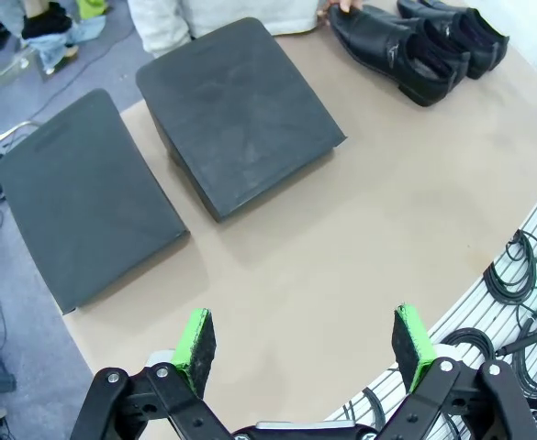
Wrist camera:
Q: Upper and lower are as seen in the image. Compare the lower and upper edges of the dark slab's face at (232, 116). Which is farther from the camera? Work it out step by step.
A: Normal (right, down, forward): x=0.17, y=-0.08, z=-0.98
Result: Upper
